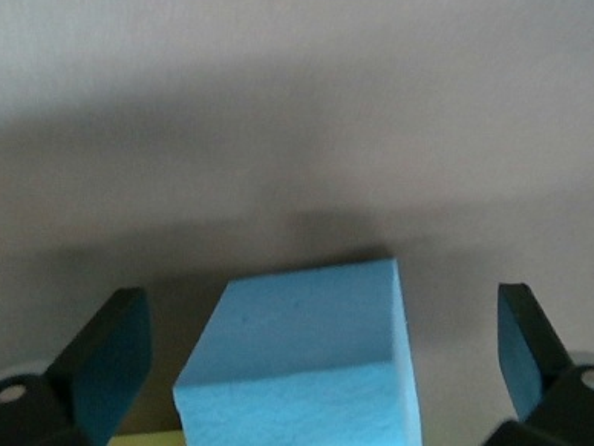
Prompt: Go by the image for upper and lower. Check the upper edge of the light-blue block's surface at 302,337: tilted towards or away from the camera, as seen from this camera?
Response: Away

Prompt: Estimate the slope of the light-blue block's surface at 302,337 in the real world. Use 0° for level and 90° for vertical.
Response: 89 deg

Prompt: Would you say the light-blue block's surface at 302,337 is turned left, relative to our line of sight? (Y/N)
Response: Y

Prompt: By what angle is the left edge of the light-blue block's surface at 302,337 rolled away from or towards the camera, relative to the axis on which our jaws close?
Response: Away by 8 deg

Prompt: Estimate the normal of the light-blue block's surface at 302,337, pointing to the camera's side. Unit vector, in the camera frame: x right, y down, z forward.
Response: (-0.17, -0.93, -0.31)

